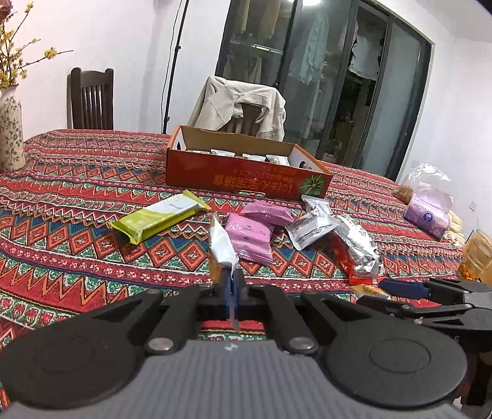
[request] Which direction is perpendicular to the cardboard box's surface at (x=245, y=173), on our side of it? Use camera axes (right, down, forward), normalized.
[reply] (0.16, 0.55, -0.82)
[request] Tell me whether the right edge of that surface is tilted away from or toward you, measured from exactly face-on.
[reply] away
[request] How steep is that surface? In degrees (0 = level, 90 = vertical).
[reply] 88°
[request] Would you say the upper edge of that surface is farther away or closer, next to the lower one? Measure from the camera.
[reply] closer
